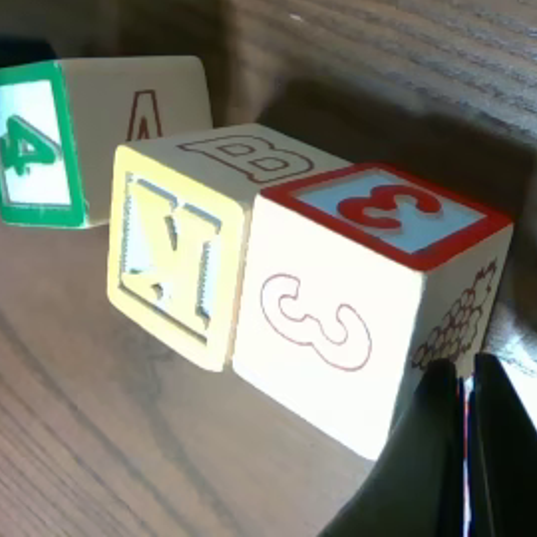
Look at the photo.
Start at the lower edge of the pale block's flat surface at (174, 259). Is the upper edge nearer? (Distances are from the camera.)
yes
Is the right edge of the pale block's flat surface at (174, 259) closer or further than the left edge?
closer
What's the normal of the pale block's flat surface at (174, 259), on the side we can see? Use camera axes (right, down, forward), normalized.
(-0.71, 0.26, -0.66)
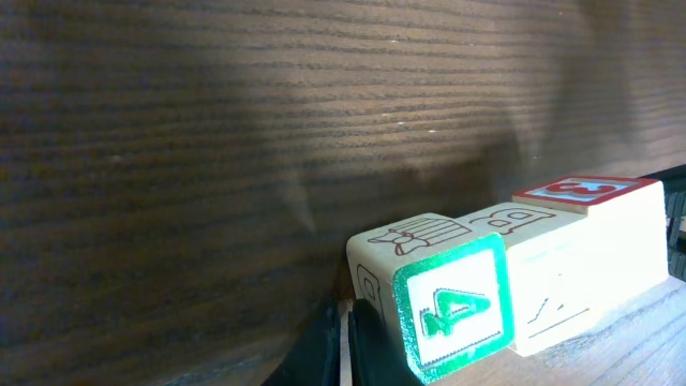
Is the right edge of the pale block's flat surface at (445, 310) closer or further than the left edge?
further
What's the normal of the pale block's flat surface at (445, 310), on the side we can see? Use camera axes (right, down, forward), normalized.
(0.31, 0.06, -0.95)
